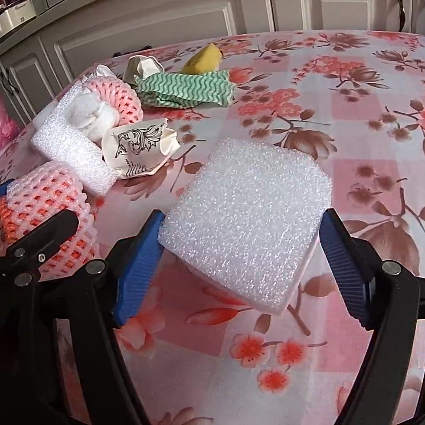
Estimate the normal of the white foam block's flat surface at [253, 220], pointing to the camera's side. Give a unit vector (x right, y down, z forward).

[-0.19, -0.43, -0.88]

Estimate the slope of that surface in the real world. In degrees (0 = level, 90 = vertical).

10 degrees.

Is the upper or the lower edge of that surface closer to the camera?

The lower edge.

